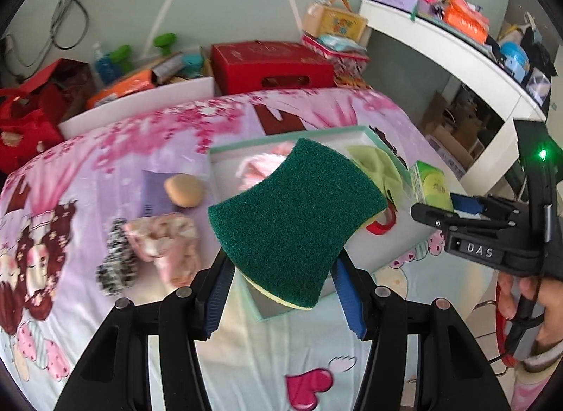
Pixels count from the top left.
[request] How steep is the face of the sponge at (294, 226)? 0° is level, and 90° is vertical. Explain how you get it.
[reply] Normal (right, down, forward): [0.11, -0.47, -0.88]
Up: [0.13, -0.54, -0.83]
Result: 5 deg
